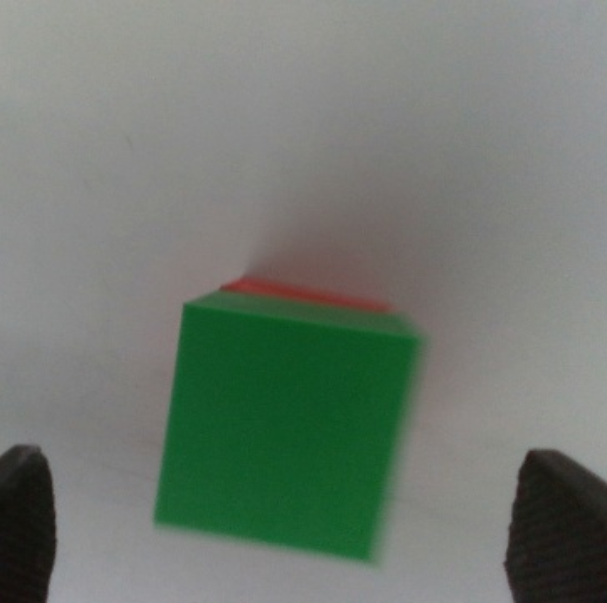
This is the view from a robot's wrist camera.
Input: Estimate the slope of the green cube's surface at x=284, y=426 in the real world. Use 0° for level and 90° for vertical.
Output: 3°
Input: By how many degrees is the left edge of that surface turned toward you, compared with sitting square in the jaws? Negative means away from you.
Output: -7
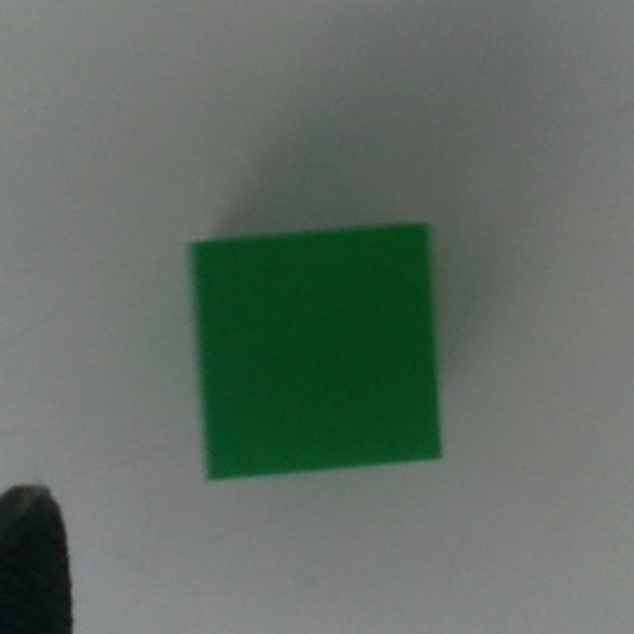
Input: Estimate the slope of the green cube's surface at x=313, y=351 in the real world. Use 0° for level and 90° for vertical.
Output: 1°
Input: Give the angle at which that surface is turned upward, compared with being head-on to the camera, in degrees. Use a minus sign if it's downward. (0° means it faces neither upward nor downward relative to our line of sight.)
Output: -5
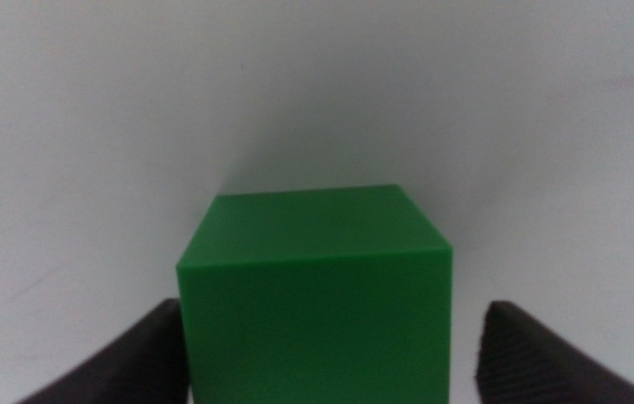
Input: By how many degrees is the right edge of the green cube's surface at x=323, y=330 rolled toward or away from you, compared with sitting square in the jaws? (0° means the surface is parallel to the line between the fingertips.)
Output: 3° away
